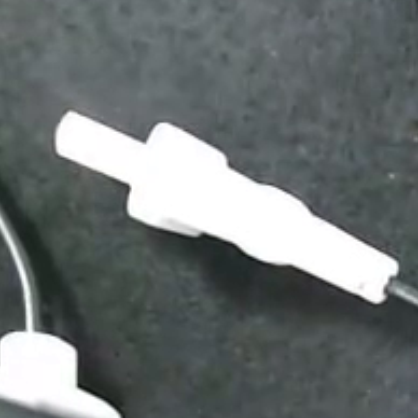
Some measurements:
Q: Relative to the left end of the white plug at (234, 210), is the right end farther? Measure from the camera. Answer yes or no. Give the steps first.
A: Ends: right (392, 282); left (57, 129)
Axis, left to right (right, down, forward): [0.90, 0.39, -0.22]
Result: No
